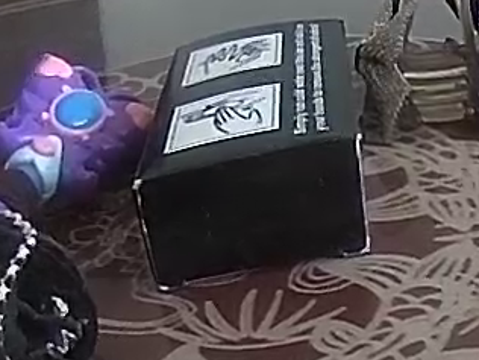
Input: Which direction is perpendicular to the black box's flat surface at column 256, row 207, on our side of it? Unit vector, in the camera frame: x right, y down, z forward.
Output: x=-0.04, y=0.41, z=-0.91
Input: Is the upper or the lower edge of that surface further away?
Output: Lower
